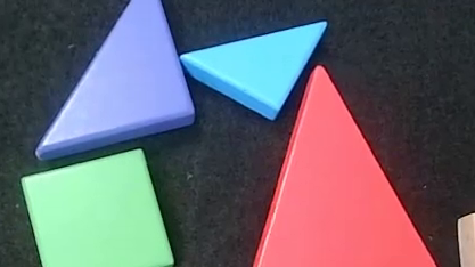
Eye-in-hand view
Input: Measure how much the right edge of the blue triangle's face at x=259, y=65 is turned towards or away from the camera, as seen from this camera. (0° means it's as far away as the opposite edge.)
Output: 7° away from the camera
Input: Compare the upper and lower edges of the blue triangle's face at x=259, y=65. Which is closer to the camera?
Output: the lower edge
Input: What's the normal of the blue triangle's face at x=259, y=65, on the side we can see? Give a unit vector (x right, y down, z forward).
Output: x=0.07, y=-0.44, z=-0.89
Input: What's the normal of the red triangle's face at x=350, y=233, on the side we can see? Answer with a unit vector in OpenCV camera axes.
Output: x=0.08, y=-0.44, z=-0.90
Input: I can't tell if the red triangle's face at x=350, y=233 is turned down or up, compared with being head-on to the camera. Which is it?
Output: up
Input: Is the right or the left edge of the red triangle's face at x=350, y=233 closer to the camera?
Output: the left edge
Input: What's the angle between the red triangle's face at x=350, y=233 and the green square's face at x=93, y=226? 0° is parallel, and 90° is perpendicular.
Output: 3°
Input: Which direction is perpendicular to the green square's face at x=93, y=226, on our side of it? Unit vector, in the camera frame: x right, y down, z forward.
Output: x=0.09, y=-0.39, z=-0.91
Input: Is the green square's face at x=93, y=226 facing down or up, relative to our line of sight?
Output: up
